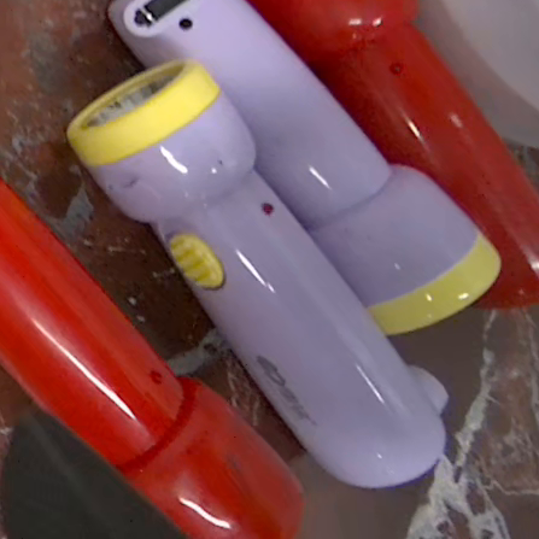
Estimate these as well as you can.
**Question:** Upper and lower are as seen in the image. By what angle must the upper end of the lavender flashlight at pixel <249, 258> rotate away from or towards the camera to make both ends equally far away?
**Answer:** Turn it 26 degrees away from the camera.

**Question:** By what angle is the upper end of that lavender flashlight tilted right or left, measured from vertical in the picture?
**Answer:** 34 degrees left.

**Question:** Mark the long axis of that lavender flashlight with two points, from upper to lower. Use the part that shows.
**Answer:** <130, 79> and <399, 483>

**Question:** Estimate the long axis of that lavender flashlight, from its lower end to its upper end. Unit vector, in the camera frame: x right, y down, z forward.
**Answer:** x=-0.43, y=-0.79, z=-0.43

